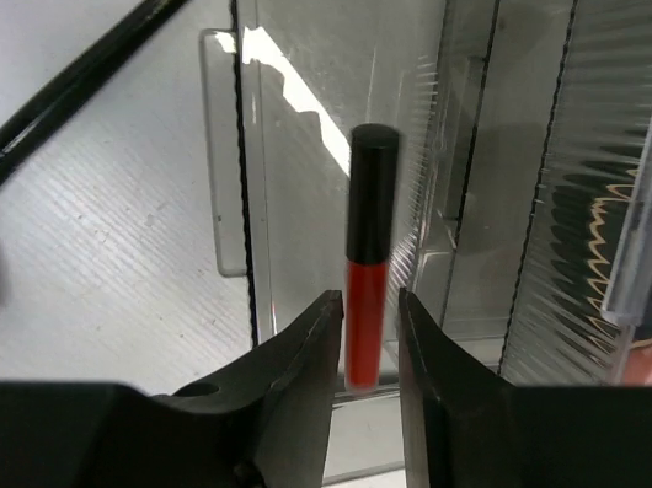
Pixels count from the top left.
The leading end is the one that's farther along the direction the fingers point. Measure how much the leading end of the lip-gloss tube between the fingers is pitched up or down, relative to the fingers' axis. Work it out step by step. Ends: upper (377, 124); lower (360, 390)
Axis, lower to upper (right, down, forward): x=0.00, y=-0.81, z=-0.58
Fingers: x=0.09, y=-0.77, z=0.63
Result: Up by 75 deg
